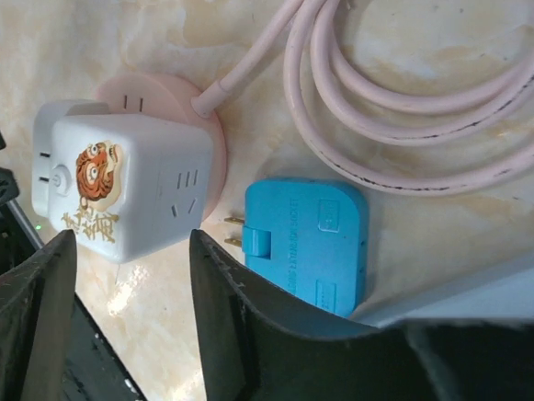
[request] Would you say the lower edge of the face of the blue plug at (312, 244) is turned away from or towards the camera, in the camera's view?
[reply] Away from the camera
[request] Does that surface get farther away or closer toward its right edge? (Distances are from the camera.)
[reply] Closer
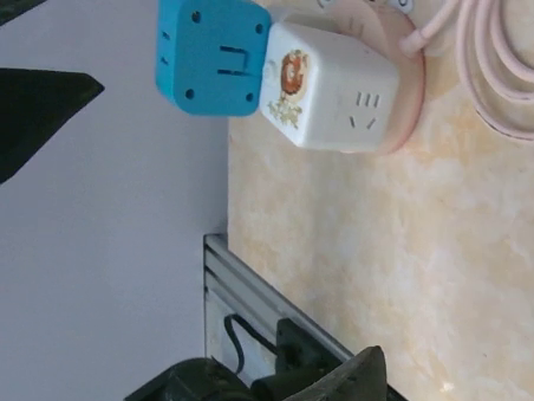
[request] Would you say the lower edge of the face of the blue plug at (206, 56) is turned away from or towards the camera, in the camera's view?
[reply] Away from the camera
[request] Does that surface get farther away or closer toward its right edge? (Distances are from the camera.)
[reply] Farther away
